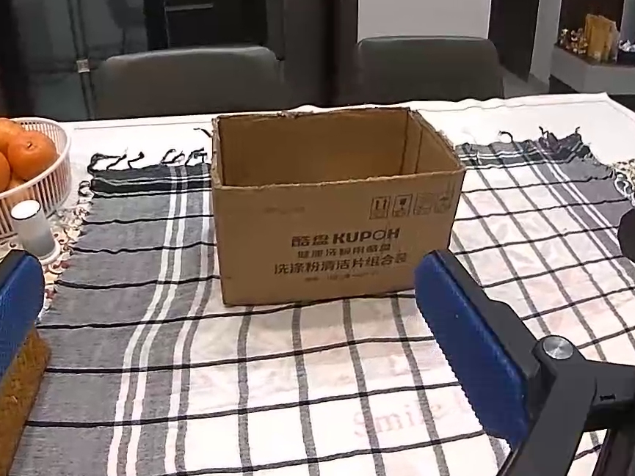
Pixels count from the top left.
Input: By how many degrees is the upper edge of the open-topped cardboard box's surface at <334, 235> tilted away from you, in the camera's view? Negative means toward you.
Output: -41
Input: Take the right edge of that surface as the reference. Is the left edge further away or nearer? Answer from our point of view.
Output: Nearer.
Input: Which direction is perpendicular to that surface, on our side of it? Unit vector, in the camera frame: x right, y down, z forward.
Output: (0.16, 0.65, -0.74)
